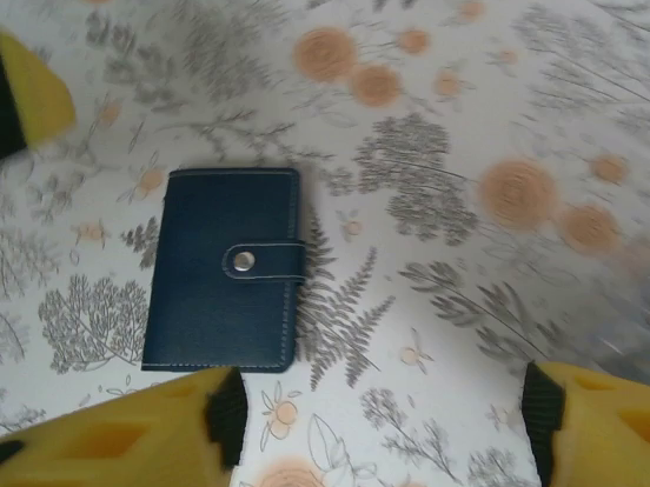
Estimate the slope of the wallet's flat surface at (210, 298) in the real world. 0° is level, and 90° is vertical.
1 degree
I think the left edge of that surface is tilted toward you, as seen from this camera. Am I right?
no
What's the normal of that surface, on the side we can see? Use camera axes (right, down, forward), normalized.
[-0.19, -0.21, -0.96]
